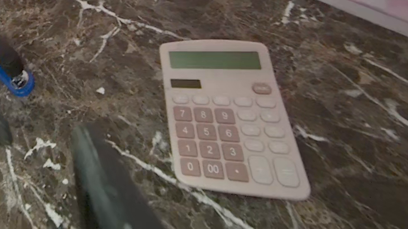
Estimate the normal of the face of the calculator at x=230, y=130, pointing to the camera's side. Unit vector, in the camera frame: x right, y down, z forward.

(0.01, -0.35, -0.94)

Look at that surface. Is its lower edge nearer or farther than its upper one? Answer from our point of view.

Nearer

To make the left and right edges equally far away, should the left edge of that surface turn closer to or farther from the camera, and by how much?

Turn it 3° farther from the camera

